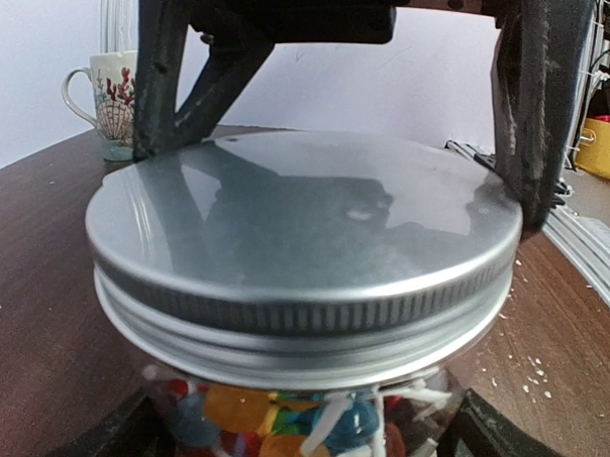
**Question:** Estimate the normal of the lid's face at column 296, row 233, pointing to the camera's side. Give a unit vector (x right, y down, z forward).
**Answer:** [-0.01, -0.89, -0.45]

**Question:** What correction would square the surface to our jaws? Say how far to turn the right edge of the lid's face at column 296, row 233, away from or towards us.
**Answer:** turn it 1 degree away from us

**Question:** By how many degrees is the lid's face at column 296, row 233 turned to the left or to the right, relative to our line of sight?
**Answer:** 3 degrees to the left

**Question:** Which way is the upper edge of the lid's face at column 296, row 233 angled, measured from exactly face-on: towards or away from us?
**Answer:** away from us

